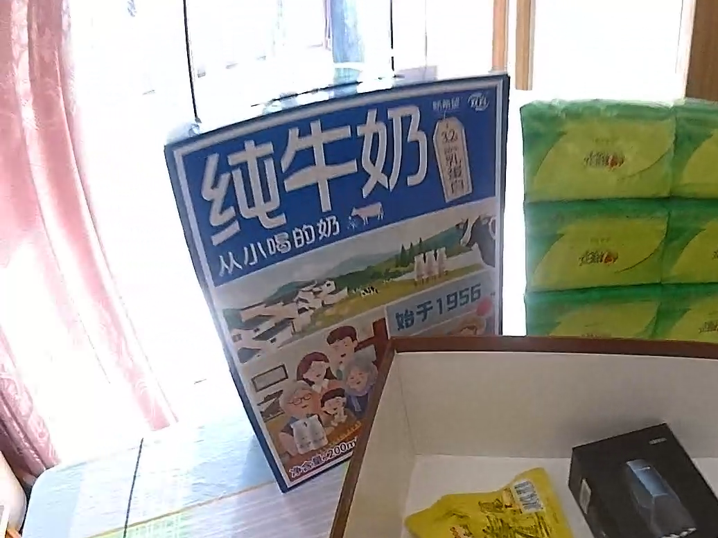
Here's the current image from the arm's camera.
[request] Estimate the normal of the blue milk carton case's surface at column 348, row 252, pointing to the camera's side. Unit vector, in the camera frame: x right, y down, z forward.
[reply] x=0.39, y=0.35, z=-0.85
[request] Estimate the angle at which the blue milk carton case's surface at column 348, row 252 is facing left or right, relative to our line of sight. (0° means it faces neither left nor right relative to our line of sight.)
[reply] right by 23 deg
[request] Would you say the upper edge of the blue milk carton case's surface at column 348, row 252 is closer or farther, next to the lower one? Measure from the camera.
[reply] closer
